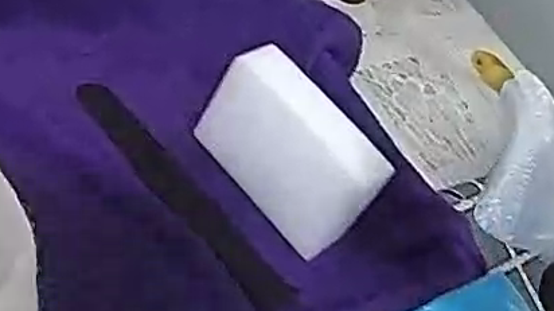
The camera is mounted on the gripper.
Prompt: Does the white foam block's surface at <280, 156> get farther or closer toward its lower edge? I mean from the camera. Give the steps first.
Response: Normal (right, down, forward): (-0.52, 0.25, -0.82)
Result: Farther

